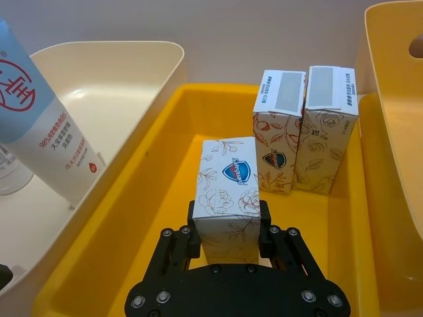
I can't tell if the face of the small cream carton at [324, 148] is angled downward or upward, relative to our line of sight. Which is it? Down
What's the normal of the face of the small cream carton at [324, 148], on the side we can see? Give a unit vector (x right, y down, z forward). [-0.28, 0.75, -0.61]
